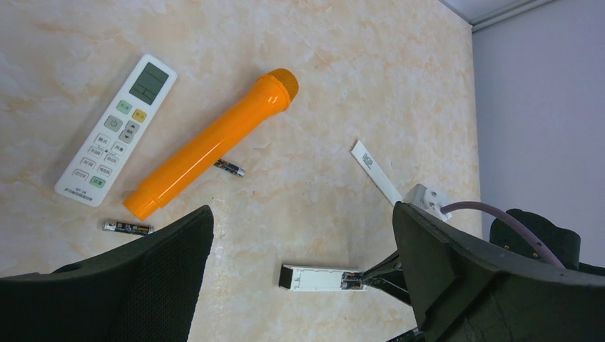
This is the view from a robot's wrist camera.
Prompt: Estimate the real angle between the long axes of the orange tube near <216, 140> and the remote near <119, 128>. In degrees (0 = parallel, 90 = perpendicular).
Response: 22°

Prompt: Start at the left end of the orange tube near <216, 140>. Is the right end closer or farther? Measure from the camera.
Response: Farther

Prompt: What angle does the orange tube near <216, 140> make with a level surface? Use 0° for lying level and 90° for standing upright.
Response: 4°

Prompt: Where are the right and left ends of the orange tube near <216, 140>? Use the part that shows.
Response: <293, 75> and <132, 212>

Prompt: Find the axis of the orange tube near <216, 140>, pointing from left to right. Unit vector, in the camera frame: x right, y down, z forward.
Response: x=0.61, y=-0.66, z=0.44

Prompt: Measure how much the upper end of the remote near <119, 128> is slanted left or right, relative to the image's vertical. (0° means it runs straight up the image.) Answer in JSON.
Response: {"direction": "right", "degrees": 32}

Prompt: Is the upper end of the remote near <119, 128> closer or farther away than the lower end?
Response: Farther away

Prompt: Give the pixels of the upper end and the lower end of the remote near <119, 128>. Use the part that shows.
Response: <161, 61> and <75, 200>

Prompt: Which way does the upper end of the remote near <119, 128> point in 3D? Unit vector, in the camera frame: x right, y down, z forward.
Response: x=0.32, y=-0.89, z=0.33

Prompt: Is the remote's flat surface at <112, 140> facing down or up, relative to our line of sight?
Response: Up

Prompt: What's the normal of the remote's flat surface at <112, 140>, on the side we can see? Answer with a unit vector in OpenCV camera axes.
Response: x=0.61, y=-0.07, z=-0.79

